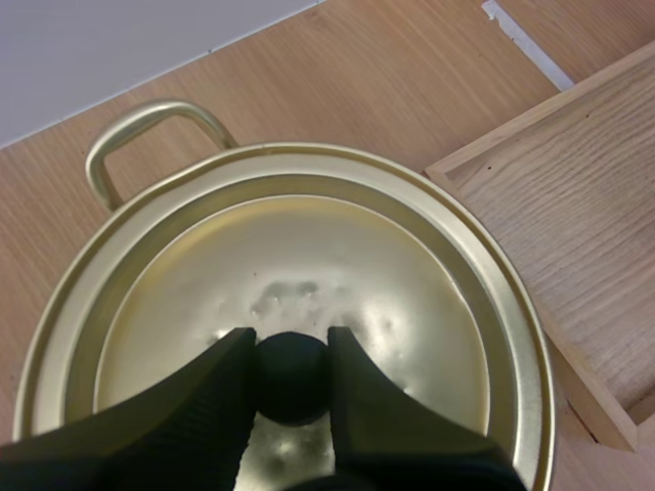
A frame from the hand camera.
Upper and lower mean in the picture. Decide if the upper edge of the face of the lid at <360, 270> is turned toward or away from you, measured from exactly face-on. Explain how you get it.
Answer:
Normal (right, down, forward): x=0.06, y=-0.34, z=-0.94
Result: away
